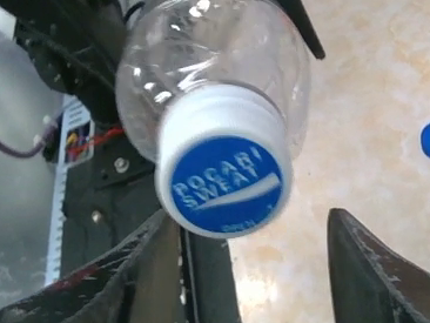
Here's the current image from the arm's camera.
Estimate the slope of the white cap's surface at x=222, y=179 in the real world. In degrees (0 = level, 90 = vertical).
67 degrees
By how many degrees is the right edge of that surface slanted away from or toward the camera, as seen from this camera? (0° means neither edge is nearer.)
0 degrees
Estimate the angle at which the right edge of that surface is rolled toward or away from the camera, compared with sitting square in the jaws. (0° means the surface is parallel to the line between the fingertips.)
away from the camera by 4 degrees
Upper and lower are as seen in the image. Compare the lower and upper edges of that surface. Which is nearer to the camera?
the upper edge
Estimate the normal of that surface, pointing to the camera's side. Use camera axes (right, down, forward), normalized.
(-0.02, 0.48, -0.88)
